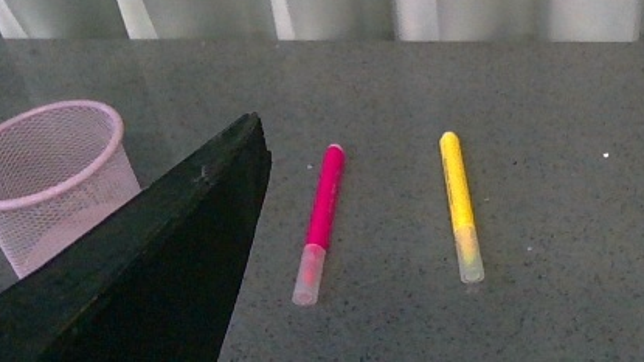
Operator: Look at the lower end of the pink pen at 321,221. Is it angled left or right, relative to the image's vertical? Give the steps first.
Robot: Ends: lower 303,304; upper 337,145
Result: left
